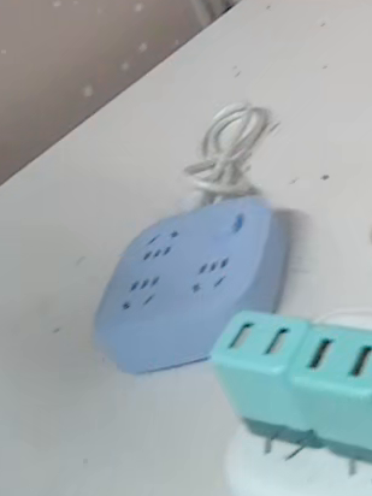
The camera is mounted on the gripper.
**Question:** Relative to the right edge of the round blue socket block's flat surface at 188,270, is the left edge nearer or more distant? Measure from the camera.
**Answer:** more distant

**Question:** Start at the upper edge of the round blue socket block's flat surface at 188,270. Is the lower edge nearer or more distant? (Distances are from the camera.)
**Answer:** nearer

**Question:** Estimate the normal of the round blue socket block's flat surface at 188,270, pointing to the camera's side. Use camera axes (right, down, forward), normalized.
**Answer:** [-0.43, -0.75, -0.51]

